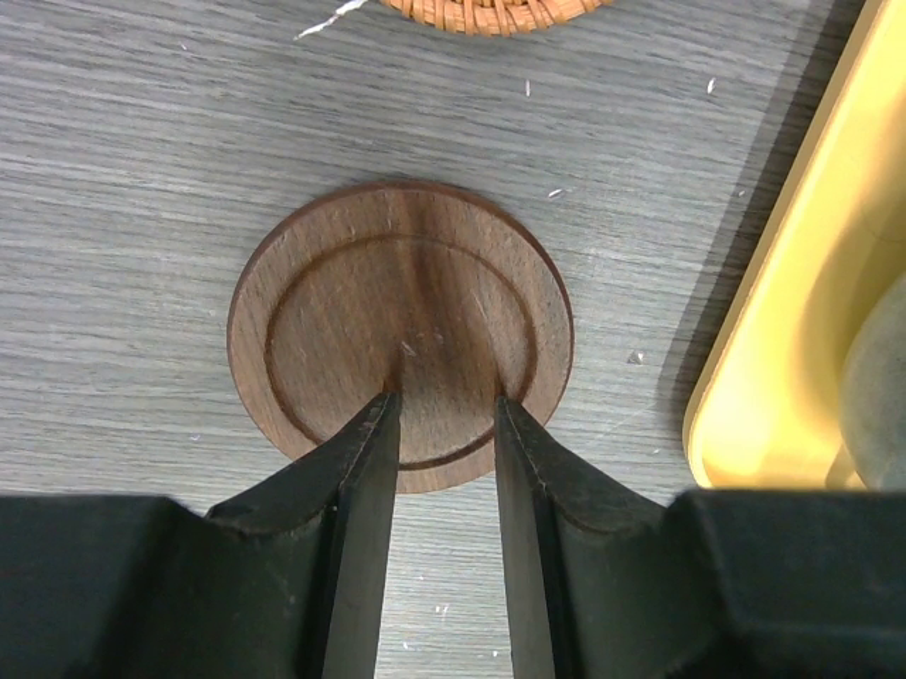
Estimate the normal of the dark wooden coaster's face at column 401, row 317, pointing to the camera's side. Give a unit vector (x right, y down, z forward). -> x=0.06, y=0.44, z=-0.90
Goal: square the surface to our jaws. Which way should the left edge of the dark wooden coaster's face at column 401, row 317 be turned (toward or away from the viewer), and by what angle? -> turn it 3 degrees away from the viewer
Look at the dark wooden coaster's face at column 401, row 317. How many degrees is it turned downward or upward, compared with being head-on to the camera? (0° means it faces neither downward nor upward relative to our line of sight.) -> 24 degrees downward
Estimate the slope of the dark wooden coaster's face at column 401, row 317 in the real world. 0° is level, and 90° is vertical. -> 1 degree
